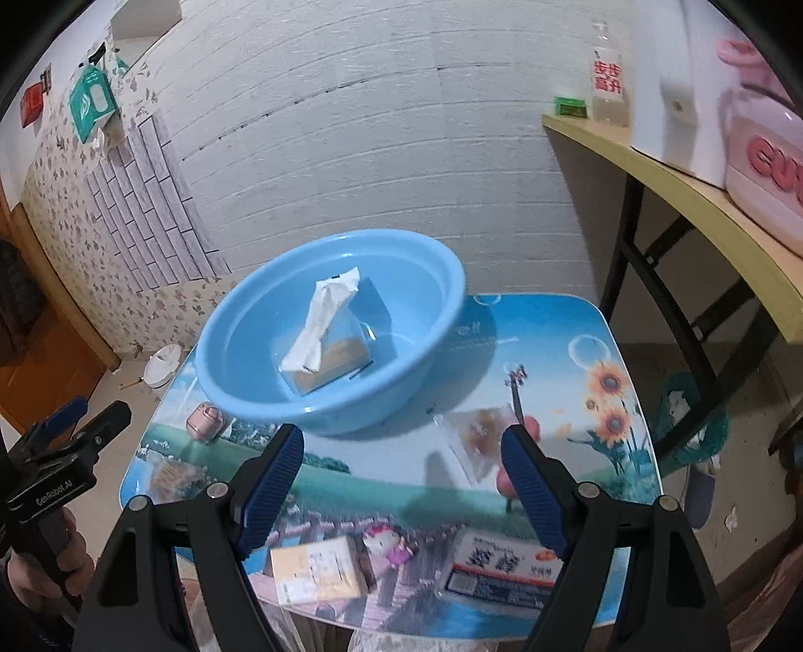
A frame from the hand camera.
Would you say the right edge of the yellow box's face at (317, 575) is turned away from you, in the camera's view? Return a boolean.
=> False
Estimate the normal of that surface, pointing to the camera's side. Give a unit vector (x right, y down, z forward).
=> x=-0.14, y=-0.76, z=-0.63
